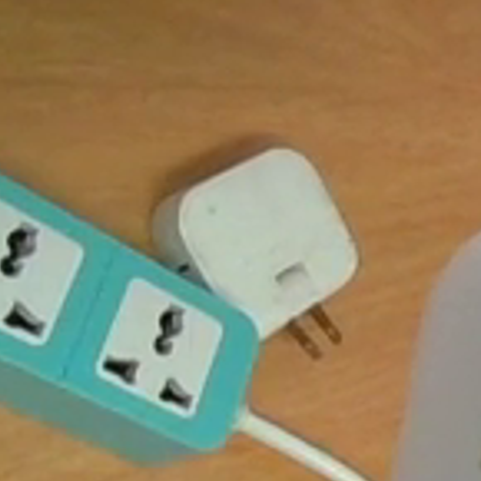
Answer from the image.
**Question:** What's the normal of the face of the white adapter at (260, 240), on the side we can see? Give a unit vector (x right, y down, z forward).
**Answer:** (0.59, -0.22, -0.77)

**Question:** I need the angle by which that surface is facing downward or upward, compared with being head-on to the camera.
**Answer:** 16° upward

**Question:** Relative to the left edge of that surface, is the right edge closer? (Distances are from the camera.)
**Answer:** no

